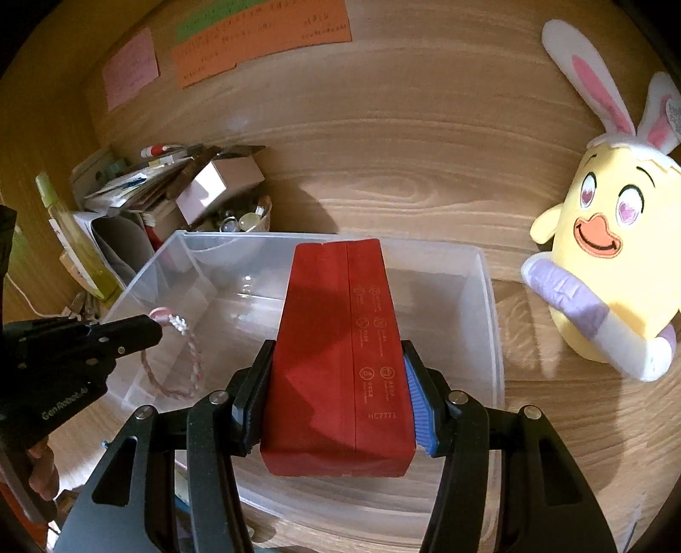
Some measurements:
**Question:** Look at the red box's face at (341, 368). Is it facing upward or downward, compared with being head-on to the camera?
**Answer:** Upward.

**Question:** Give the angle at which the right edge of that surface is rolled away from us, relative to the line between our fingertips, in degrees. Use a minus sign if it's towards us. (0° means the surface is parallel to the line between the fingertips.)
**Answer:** -1

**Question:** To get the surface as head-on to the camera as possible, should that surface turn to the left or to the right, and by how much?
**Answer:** 0°.

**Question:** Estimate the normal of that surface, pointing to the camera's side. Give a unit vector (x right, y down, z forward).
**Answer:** [-0.01, -0.79, -0.61]

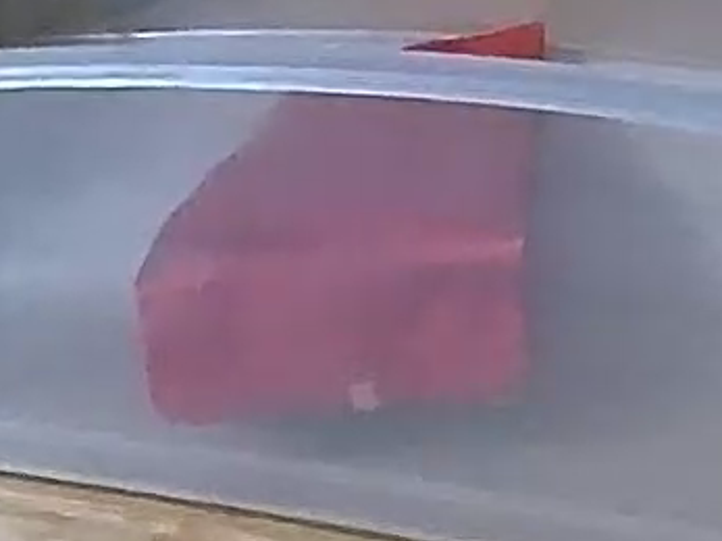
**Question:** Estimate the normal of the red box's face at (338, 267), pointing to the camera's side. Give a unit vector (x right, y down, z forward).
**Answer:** [-0.35, 0.64, -0.68]

